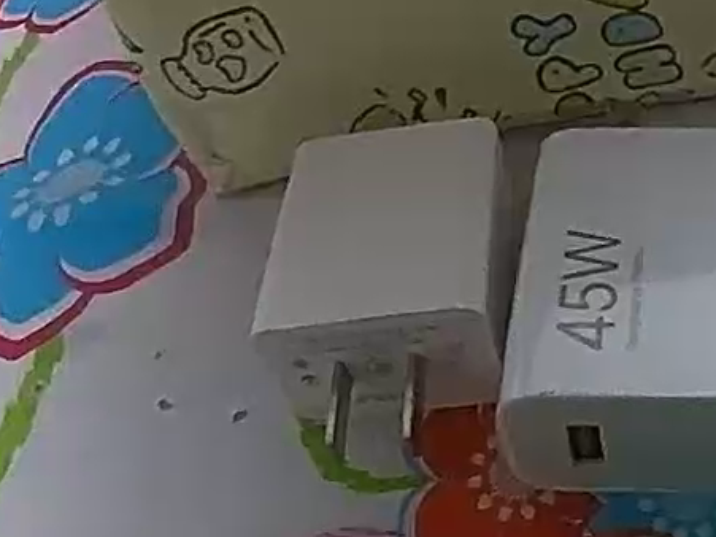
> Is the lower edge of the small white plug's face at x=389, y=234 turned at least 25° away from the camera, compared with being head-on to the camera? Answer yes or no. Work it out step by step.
Normal (right, down, forward): (-0.27, -0.64, -0.72)
Result: No.
